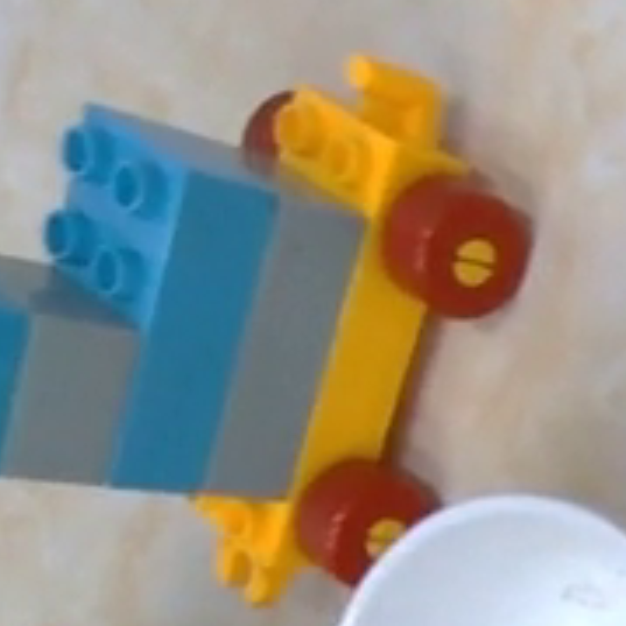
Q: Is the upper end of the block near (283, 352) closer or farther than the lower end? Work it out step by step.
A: Ends: upper (328, 200); lower (240, 502)
Axis, lower to upper (right, down, forward): (0.31, -0.92, -0.24)
Result: closer
